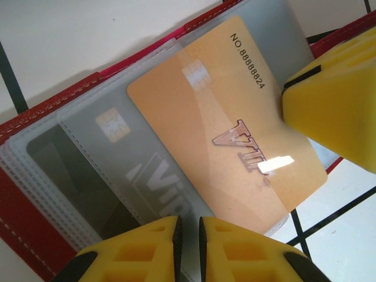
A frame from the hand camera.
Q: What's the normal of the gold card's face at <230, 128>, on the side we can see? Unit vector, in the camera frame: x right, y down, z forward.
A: [0.19, 0.07, -0.98]
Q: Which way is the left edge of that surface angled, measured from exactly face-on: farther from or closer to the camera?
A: Closer to the camera
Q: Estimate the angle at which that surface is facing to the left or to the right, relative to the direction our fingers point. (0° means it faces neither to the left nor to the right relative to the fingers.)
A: To the right by 12 degrees
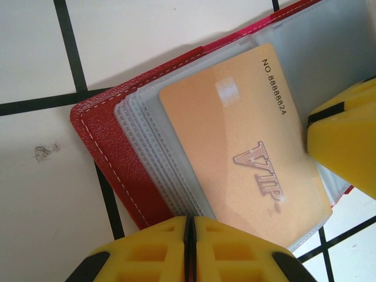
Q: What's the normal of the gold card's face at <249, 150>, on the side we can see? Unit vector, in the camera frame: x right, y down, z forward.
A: [0.33, 0.01, -0.94]
